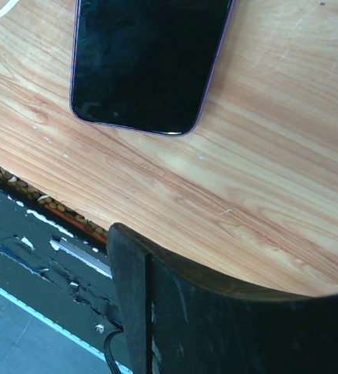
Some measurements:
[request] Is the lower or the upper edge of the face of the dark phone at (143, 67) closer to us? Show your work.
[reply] Normal (right, down, forward): x=-0.07, y=0.50, z=-0.86
Result: the upper edge
